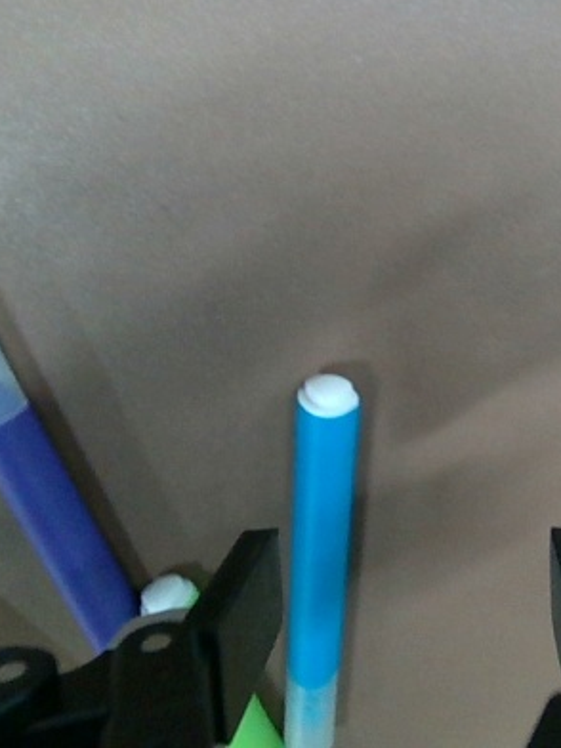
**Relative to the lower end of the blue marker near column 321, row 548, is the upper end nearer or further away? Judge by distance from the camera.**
nearer

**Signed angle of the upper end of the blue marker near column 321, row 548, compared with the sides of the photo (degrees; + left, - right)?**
-3

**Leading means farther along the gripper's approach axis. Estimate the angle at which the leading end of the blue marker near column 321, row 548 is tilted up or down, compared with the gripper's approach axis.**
down by 75 degrees

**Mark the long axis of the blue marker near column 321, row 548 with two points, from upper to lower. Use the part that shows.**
column 331, row 375 and column 310, row 747

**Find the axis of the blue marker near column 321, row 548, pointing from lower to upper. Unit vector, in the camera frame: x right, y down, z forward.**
[0.02, -0.88, -0.48]

